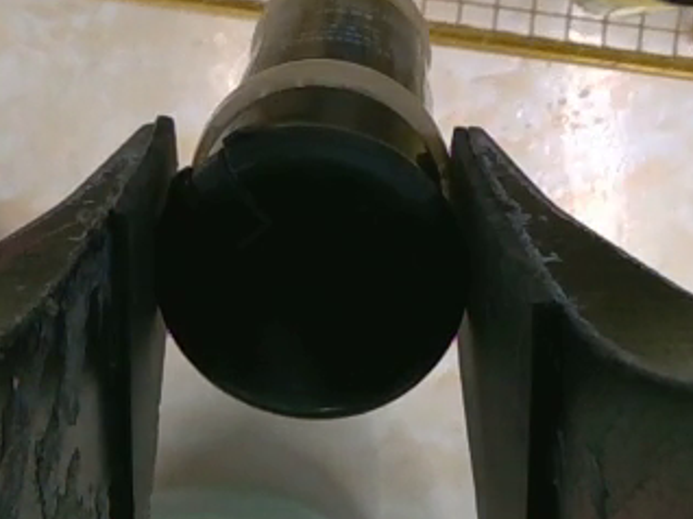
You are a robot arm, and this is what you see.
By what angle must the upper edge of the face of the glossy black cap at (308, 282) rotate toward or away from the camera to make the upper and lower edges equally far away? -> turn it away from the camera by 26°
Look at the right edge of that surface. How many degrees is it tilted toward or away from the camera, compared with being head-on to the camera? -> toward the camera by 4°
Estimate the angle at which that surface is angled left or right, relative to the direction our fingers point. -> left by 2°
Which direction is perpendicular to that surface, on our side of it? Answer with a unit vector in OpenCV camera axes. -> (-0.02, 0.42, -0.91)
